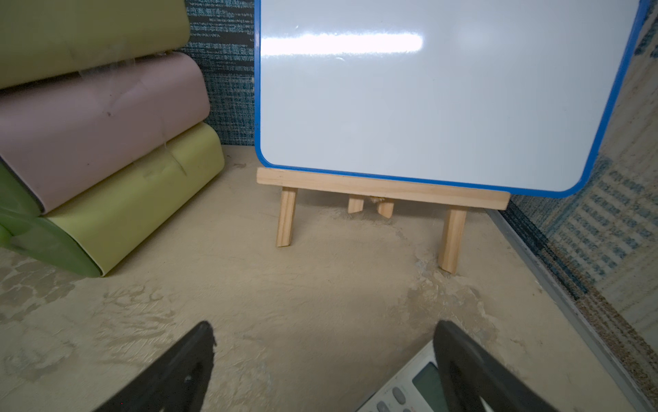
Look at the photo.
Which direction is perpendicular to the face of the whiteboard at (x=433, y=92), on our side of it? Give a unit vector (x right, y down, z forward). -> [-0.09, 0.27, -0.96]
